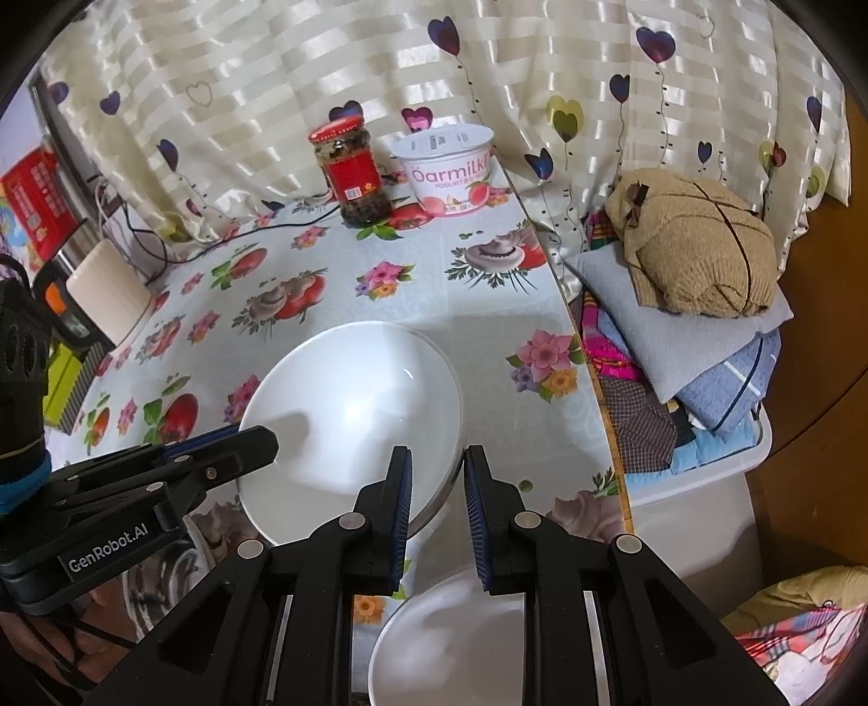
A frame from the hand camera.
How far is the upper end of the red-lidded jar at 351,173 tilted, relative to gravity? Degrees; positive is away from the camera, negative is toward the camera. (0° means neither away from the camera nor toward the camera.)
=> -1
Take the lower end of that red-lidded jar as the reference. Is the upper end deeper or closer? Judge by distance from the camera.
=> Closer.
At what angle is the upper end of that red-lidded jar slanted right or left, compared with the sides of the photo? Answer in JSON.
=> {"direction": "left", "degrees": 22}
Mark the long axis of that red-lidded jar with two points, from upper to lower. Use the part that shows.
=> 330,121 and 372,225
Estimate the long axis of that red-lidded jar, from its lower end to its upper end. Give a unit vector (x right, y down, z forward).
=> (-0.22, -0.58, -0.79)
